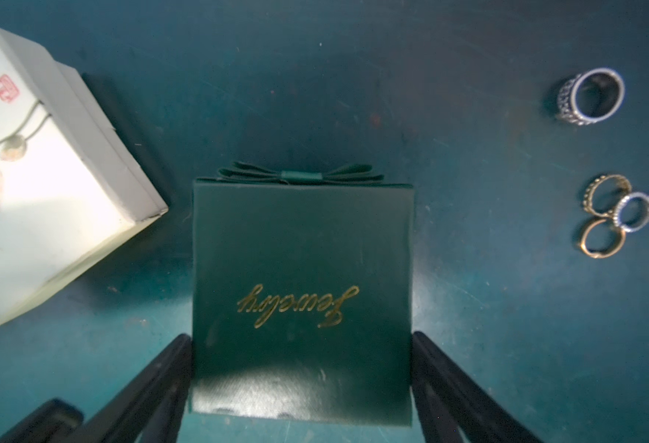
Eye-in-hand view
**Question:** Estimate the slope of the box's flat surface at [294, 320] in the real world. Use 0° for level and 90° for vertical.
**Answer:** 10 degrees.

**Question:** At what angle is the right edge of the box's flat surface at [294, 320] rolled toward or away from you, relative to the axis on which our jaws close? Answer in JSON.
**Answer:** {"direction": "none", "degrees": 0}

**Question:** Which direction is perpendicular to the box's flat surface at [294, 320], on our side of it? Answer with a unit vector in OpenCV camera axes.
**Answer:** x=0.12, y=0.01, z=-0.99

